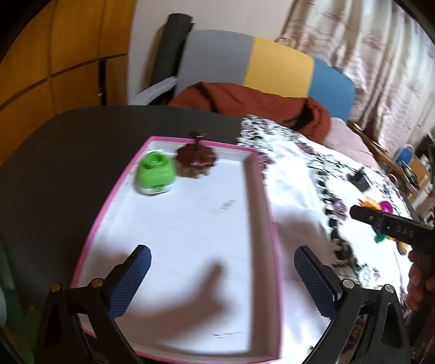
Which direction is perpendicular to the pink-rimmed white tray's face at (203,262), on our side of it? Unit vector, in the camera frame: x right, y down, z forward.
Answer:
x=0.14, y=-0.73, z=-0.67
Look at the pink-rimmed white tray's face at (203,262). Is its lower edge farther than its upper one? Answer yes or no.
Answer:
no
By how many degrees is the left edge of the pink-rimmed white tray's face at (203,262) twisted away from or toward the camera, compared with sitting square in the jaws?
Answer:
8° toward the camera
